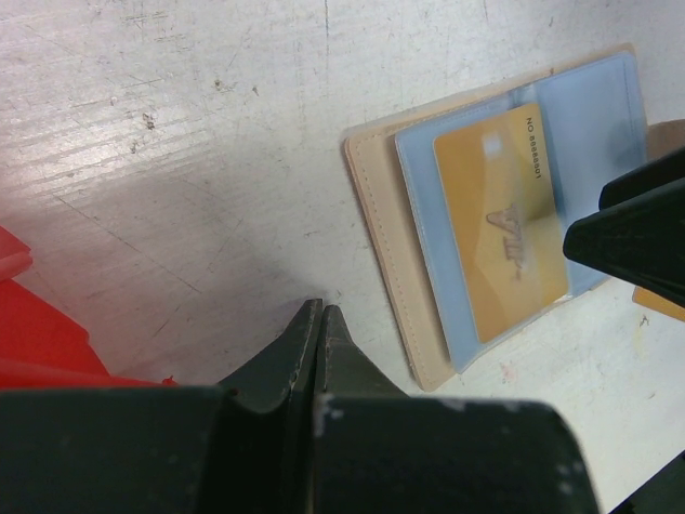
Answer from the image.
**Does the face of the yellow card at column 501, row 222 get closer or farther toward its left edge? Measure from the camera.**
Closer.

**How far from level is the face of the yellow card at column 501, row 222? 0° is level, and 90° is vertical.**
0 degrees.

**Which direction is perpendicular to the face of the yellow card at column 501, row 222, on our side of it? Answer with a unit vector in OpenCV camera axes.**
x=0.41, y=0.13, z=-0.90

